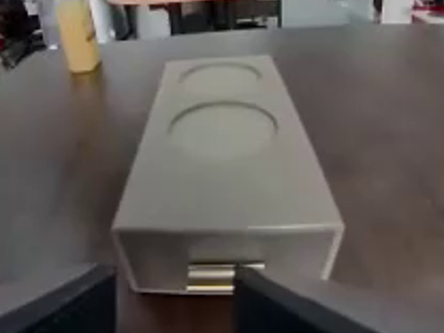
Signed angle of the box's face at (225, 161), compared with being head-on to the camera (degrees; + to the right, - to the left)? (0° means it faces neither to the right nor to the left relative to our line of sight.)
-2
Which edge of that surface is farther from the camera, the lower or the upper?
Upper.
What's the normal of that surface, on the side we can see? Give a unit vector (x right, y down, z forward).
[-0.02, -0.78, -0.63]
